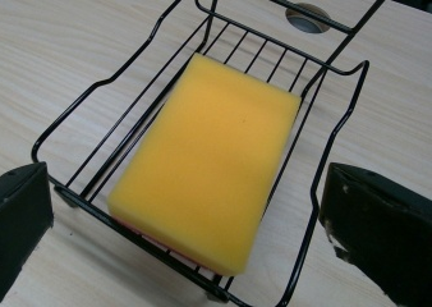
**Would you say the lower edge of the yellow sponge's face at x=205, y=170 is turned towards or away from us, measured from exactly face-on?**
Towards us.

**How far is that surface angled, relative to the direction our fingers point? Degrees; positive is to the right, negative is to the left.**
3

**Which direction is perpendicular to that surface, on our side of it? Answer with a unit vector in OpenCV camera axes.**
(0.22, -0.44, -0.87)

